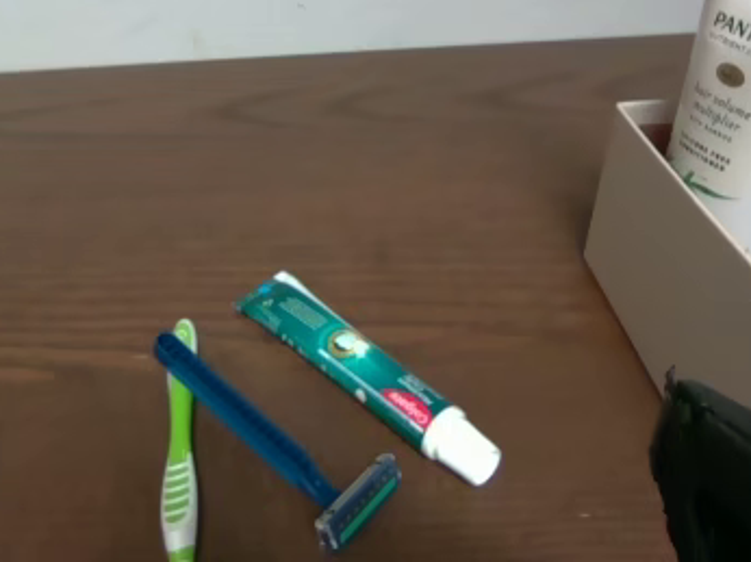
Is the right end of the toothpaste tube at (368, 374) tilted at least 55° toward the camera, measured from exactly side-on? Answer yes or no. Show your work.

Ends: right (492, 473); left (254, 283)
Axis, left to right (right, down, forward): x=0.70, y=0.46, z=-0.55
Result: no

